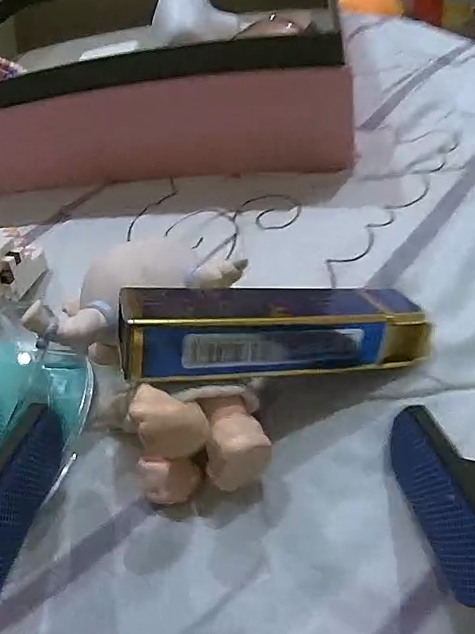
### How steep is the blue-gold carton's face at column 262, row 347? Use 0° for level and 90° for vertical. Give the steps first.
Normal (right, down, forward): [0.31, 0.30, -0.90]
Up: [-0.16, -0.61, -0.78]
Result: 62°

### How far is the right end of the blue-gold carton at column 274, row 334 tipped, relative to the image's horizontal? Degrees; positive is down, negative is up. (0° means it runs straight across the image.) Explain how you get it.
Ends: right column 429, row 323; left column 118, row 340
Result: -3

